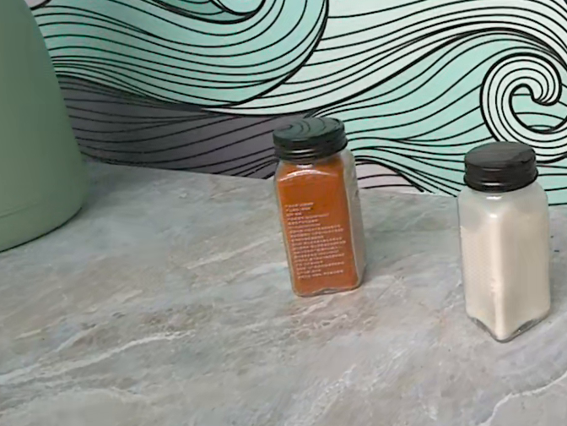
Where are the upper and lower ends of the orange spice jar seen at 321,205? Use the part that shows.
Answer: 308,118 and 334,293
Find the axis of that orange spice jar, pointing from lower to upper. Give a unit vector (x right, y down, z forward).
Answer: x=-0.18, y=-0.93, z=-0.31
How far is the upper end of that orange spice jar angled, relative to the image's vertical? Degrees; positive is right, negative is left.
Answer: -9
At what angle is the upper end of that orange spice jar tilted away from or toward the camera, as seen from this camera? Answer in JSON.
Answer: {"direction": "toward", "degrees": 18}
